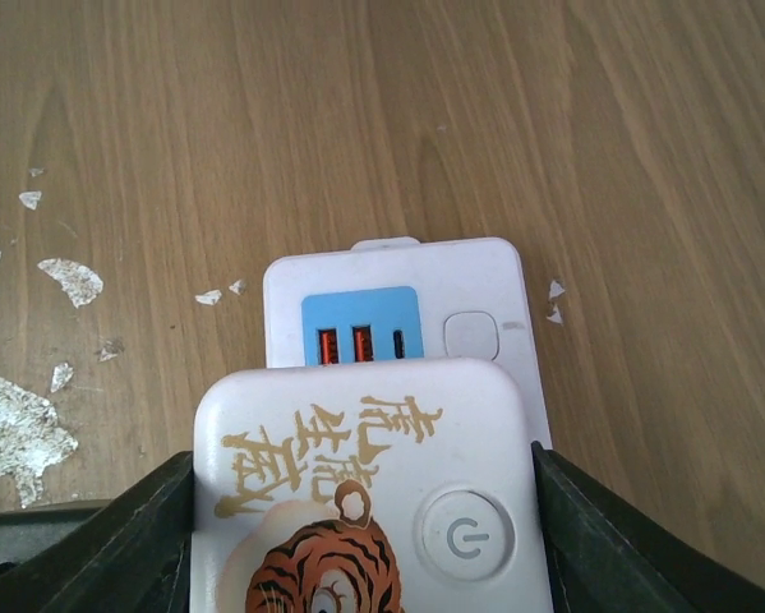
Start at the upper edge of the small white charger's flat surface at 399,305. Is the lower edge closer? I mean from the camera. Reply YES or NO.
YES
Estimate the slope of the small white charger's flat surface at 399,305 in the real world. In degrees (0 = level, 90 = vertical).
0 degrees
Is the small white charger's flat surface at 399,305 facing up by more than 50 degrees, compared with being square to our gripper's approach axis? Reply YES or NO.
NO
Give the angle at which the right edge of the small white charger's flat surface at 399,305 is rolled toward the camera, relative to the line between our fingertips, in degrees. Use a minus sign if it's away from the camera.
1
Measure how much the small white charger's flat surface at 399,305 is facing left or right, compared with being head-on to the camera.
2 degrees right
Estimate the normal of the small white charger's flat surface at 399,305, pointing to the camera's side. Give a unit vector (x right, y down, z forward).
(0.00, -0.25, -0.97)
